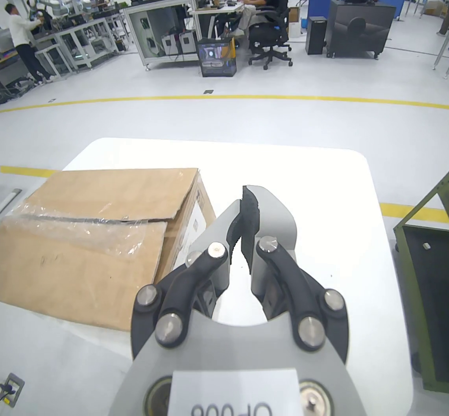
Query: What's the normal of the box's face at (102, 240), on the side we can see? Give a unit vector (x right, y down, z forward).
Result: x=-0.17, y=-0.59, z=-0.79
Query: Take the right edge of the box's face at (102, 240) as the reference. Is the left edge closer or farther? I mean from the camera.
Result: Farther.
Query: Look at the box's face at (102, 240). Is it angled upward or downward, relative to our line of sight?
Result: Up.
